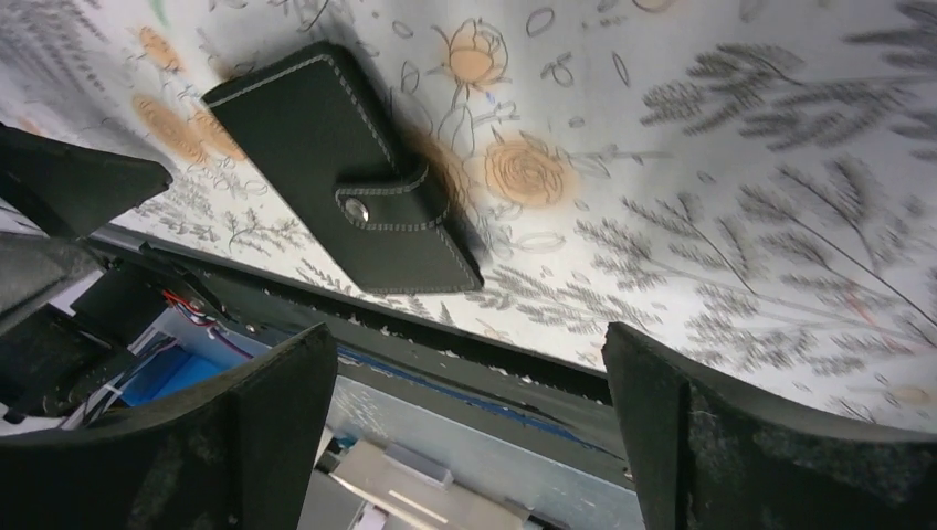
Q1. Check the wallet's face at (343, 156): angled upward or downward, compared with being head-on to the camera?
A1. Down

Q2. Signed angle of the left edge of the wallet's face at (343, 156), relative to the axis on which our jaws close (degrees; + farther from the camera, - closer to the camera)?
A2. 22

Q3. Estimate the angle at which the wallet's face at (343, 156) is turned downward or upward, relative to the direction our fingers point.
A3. Down by 1 degree

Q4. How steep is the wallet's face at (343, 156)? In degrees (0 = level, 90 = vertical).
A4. 5 degrees

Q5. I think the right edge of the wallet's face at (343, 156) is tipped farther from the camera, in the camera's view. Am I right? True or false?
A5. False

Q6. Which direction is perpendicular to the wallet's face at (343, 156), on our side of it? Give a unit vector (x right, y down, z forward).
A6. (-0.37, 0.72, -0.59)

